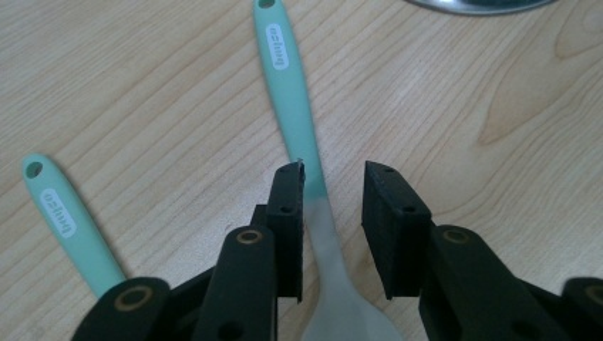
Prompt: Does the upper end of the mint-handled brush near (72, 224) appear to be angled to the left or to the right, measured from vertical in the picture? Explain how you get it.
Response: Ends: upper (28, 155); lower (111, 288)
Result: left

